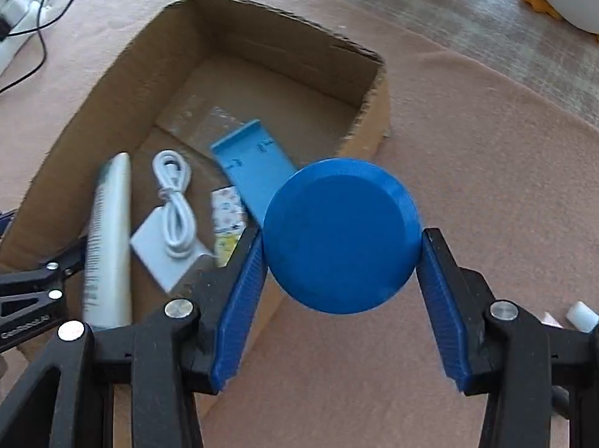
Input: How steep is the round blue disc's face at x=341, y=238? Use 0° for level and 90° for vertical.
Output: 22°.
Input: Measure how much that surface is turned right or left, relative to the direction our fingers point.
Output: 3° left.
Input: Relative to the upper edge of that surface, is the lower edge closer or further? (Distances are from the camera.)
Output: Further.
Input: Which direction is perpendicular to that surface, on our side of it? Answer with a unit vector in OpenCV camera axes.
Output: [-0.15, 0.14, -0.98]
